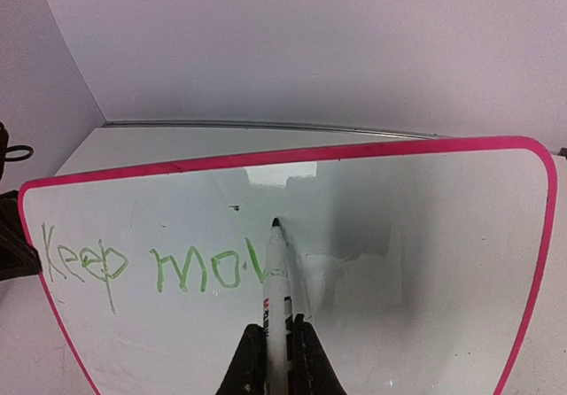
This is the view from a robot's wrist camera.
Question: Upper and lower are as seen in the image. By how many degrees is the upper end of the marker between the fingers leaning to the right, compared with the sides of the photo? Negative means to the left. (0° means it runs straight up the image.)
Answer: -1

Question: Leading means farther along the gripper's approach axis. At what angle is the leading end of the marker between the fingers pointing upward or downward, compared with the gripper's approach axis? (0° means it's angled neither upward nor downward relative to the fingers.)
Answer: Down by 4°.

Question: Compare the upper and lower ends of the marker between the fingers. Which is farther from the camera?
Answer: Upper.

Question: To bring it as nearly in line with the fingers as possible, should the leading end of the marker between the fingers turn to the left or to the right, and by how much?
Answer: Turn it right by 1°.

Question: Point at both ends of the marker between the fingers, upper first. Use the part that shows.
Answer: column 276, row 218 and column 279, row 394

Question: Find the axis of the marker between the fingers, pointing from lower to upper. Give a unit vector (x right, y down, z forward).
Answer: [-0.03, -0.42, 0.91]

